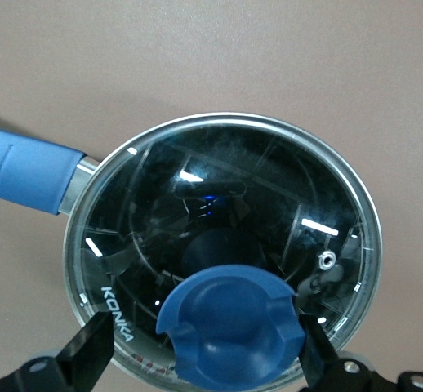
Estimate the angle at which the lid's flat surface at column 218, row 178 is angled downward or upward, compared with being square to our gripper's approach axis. down by 5 deg
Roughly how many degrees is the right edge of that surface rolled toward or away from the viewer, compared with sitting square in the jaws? away by 2 deg
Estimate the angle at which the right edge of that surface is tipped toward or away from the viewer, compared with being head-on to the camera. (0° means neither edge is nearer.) away by 1 deg
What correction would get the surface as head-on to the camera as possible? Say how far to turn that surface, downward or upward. turn it up by 6 deg
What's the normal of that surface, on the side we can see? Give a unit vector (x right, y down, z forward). (0.00, 0.17, -0.99)
